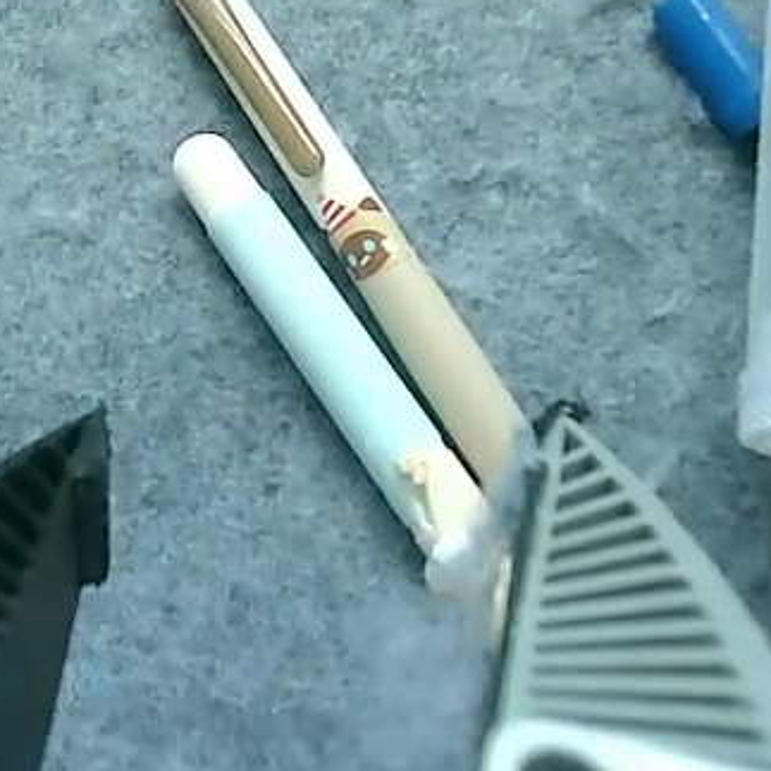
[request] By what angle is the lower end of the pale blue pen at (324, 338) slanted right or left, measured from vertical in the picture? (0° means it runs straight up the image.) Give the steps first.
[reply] Ends: lower (470, 551); upper (189, 139)
Result: Right by 34°
